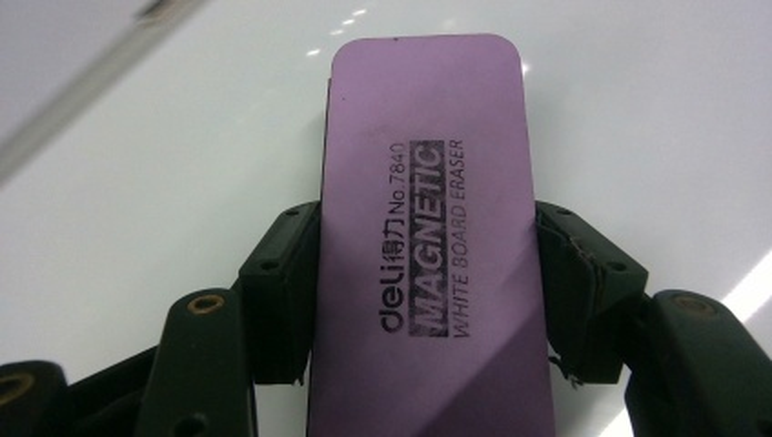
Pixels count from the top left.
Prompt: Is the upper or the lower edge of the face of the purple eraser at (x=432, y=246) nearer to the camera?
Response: The lower edge.

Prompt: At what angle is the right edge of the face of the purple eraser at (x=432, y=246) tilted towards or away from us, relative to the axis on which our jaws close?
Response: 4° towards us.

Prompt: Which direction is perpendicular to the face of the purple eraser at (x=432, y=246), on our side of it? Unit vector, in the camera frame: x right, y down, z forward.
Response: [-0.07, -0.27, -0.96]

